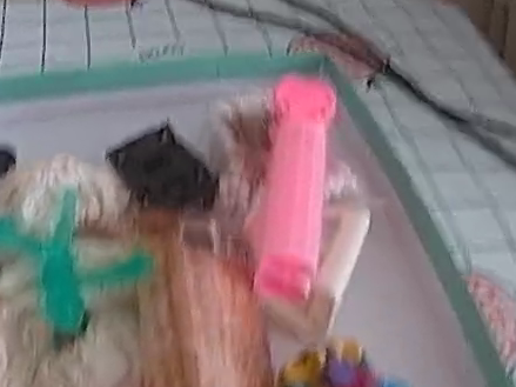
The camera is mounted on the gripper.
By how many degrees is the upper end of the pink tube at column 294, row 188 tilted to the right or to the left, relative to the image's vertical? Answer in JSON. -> {"direction": "right", "degrees": 7}
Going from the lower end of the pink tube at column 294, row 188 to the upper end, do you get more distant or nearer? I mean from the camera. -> more distant
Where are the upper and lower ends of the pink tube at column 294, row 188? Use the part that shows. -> column 305, row 76 and column 278, row 300
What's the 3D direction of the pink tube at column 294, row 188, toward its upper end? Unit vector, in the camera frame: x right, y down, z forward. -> x=0.13, y=-0.71, z=0.69
